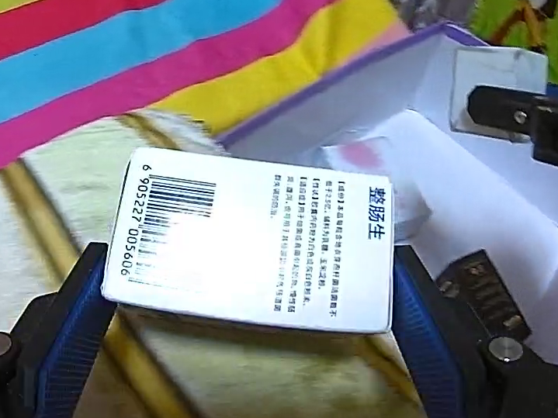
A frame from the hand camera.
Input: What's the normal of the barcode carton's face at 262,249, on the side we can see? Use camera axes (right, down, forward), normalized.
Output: (0.10, -0.30, -0.95)
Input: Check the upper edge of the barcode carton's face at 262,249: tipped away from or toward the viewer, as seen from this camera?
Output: away from the viewer
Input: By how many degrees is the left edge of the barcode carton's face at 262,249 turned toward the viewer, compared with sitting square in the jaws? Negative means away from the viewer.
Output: 2
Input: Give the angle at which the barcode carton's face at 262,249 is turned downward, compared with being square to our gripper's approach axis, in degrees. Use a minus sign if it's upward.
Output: -44
